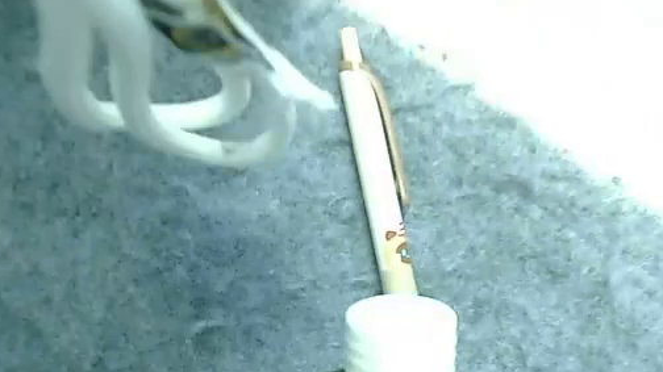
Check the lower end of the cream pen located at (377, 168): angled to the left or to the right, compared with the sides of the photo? Right
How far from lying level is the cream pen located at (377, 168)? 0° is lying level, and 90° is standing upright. 2°
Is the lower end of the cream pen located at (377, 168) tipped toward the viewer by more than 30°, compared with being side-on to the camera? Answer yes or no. No
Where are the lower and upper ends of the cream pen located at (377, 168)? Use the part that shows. (402, 296) and (350, 27)
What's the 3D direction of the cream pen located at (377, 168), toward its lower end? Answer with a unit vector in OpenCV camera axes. (0.17, 0.96, -0.21)
